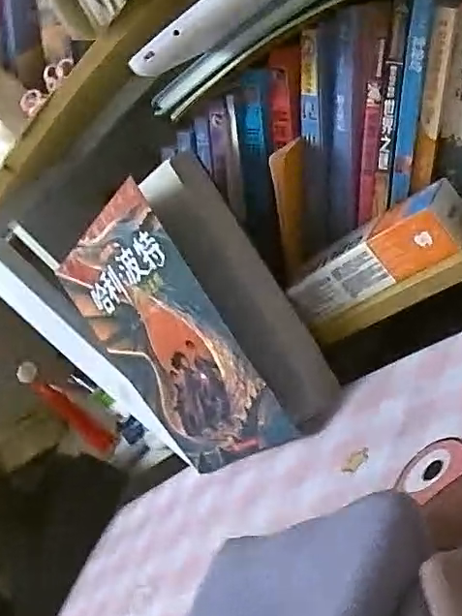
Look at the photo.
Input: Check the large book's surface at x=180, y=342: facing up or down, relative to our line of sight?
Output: Down.
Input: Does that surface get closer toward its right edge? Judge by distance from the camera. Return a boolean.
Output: True
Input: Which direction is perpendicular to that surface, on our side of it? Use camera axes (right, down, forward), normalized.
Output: [-0.66, 0.47, -0.58]
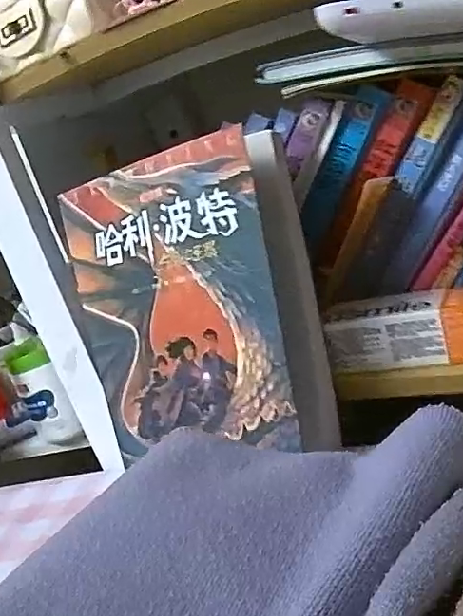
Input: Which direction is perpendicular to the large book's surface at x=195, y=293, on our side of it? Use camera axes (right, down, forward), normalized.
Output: [-0.60, 0.16, -0.79]
